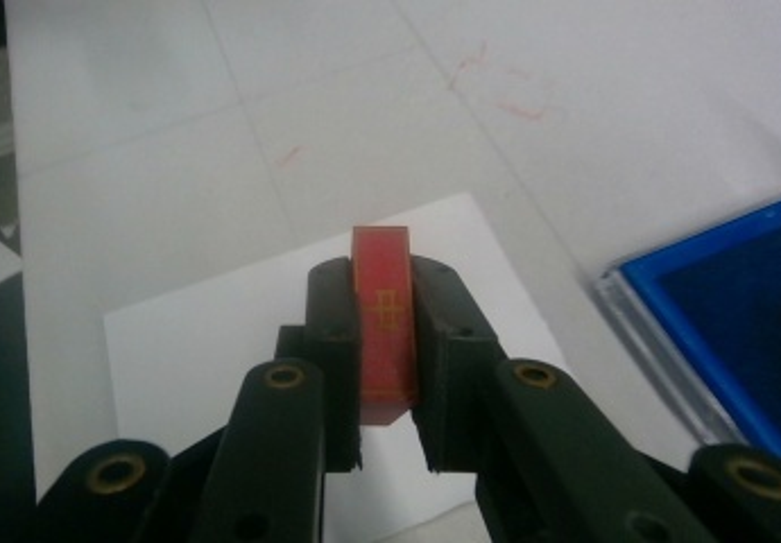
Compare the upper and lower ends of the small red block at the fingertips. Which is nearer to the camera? Lower.
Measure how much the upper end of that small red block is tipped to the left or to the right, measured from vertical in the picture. 4 degrees left.
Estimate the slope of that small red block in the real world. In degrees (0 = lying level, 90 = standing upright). 1 degree.
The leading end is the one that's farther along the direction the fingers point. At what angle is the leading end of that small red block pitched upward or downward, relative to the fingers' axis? 44 degrees up.
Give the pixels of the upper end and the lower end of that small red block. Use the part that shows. [380, 226] and [392, 424]
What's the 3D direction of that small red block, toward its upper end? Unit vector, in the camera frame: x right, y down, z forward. (-0.06, -0.88, 0.46)
